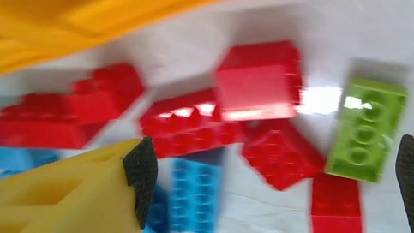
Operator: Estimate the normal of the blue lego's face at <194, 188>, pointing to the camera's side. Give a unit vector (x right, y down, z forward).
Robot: [-0.28, 0.52, -0.81]
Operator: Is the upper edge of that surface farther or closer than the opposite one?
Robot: closer
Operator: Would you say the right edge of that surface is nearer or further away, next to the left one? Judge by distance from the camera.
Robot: nearer
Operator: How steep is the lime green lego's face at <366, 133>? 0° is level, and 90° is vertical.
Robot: 2°
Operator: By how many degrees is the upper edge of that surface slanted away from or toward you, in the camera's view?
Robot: toward me by 36°
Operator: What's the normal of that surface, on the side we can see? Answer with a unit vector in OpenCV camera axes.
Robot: [-0.34, 0.55, -0.77]
